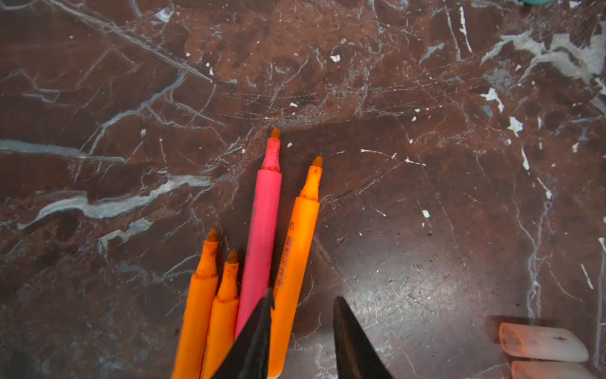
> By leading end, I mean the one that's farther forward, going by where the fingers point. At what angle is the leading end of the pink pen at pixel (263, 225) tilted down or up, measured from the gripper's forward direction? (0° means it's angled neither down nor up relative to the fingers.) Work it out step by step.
Ends: upper (276, 128); lower (246, 340)
Axis, lower to upper (right, down, forward): x=0.13, y=-0.99, z=0.10
Fingers: x=-0.02, y=-0.45, z=0.89
Result: 58° up.
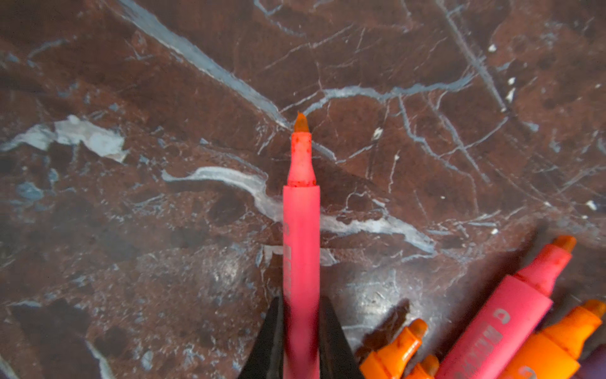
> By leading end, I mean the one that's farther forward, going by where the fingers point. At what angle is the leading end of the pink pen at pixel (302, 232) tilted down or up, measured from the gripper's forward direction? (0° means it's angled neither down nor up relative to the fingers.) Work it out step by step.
Ends: upper (301, 113); lower (302, 378)
Axis, lower to upper (right, down, forward): x=0.00, y=-1.00, z=-0.04
Fingers: x=-0.02, y=-0.45, z=0.89
Result: 66° up.
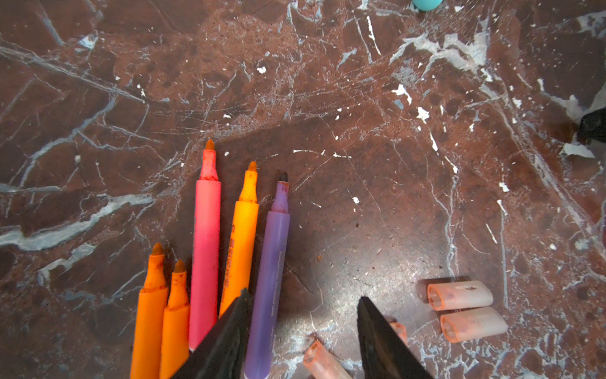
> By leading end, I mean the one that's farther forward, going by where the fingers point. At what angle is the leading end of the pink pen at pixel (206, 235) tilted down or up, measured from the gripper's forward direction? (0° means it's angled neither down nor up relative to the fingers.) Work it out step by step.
Ends: upper (210, 139); lower (201, 348)
Axis, lower to upper (right, down, forward): x=0.00, y=-0.99, z=0.11
Fingers: x=-0.02, y=-0.45, z=0.89
Result: 57° up.
